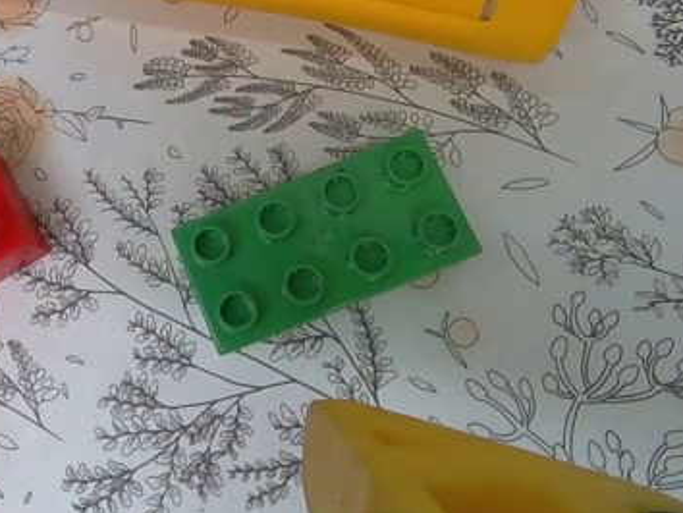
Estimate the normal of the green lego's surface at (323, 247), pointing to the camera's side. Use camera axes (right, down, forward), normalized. (0.09, -0.12, -0.99)
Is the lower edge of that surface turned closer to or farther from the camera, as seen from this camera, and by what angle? closer by 7°
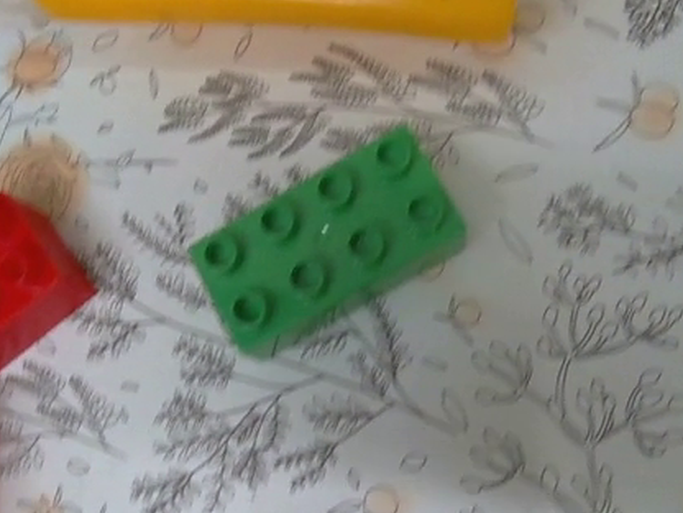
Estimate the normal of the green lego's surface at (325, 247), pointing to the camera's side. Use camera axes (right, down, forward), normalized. (-0.13, -0.24, -0.96)
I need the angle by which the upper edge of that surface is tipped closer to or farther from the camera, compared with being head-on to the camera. farther by 15°
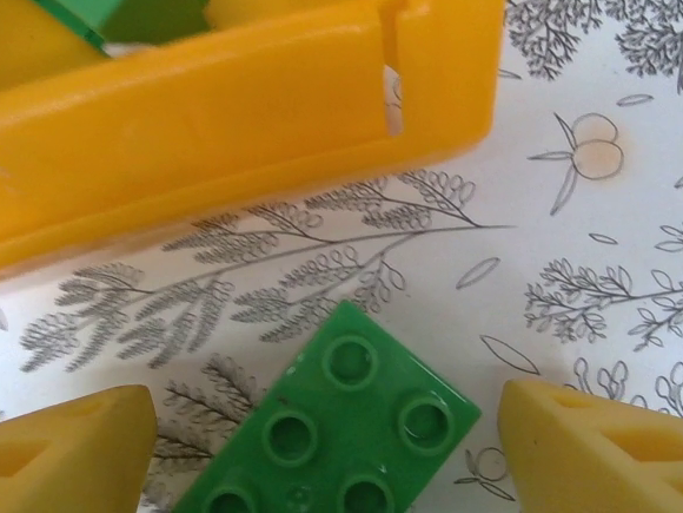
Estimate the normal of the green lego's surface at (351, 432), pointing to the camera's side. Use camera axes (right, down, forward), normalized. (0.01, -0.08, -1.00)
